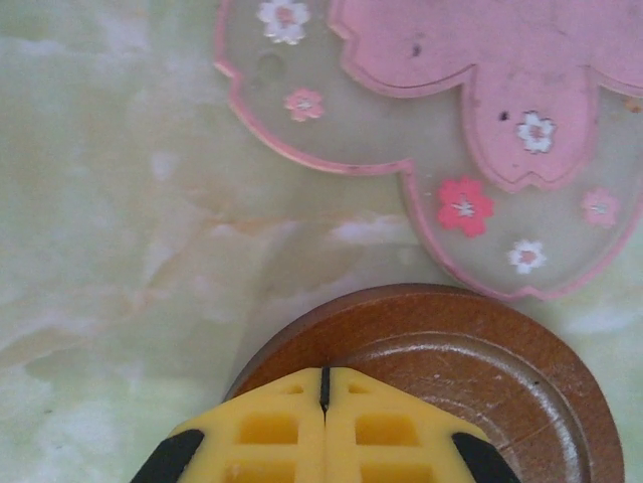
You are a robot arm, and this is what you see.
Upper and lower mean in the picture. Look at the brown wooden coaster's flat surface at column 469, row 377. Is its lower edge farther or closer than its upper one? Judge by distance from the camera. Farther
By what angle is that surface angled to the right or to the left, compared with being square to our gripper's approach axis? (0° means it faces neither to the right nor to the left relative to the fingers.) 6° to the right
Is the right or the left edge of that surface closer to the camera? The left edge
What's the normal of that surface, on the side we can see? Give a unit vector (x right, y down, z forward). x=0.07, y=0.18, z=-0.98
